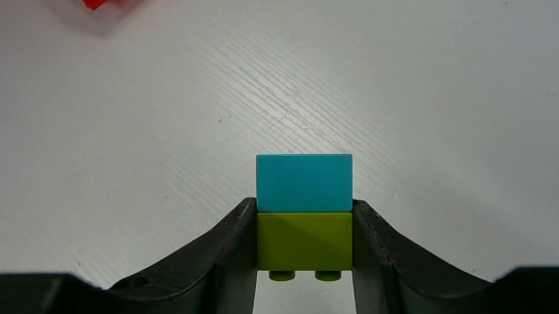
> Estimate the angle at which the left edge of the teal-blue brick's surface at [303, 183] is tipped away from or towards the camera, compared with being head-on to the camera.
0 degrees
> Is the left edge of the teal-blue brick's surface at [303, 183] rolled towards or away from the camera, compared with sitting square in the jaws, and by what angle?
Towards by 1 degree
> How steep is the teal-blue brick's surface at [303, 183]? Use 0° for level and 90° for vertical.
15 degrees
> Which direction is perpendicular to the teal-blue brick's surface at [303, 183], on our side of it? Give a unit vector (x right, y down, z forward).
[-0.07, -0.06, -1.00]
